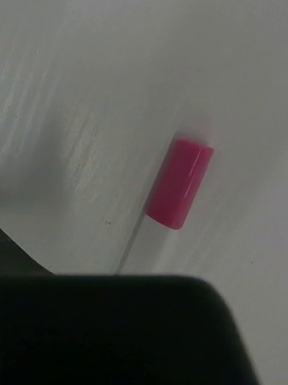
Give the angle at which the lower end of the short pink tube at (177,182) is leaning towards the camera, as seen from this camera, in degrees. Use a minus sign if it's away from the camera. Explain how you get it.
Ends: lower (159,223); upper (196,140)
Axis, upper to lower (right, down, forward): [-0.38, 0.92, 0.09]
Result: -3
